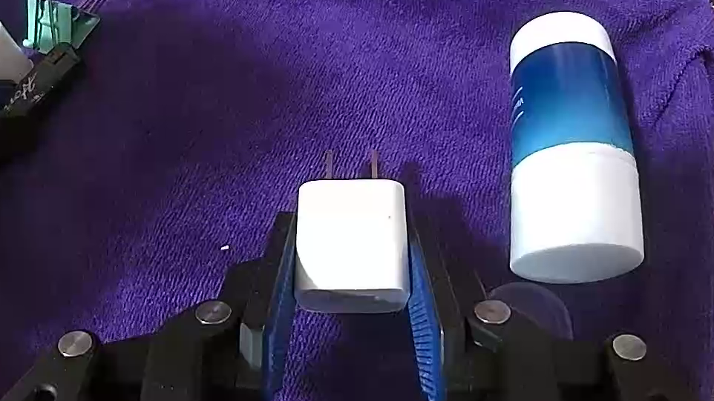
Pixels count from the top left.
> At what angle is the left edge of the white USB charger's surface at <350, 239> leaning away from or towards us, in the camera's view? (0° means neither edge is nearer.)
6 degrees away
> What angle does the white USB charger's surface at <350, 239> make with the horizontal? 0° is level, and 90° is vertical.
1 degree
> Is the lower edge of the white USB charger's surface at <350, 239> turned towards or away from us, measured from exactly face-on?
towards
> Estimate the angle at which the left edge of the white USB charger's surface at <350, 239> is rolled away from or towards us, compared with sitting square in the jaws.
5 degrees away
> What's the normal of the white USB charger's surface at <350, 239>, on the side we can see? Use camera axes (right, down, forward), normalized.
[-0.08, -0.40, -0.91]
